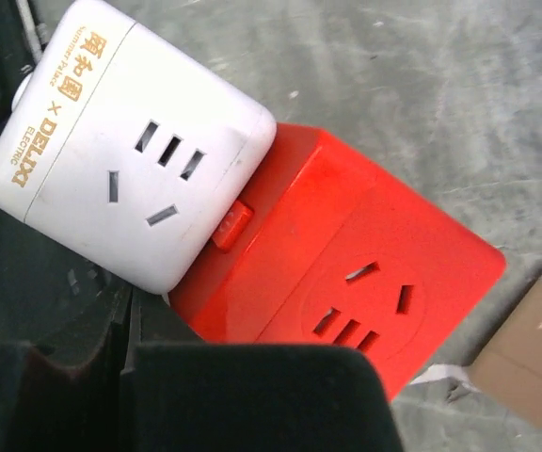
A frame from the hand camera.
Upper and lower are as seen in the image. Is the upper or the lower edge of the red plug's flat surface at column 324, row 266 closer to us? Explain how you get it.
Normal (right, down, forward): x=0.29, y=0.30, z=-0.91
Result: upper

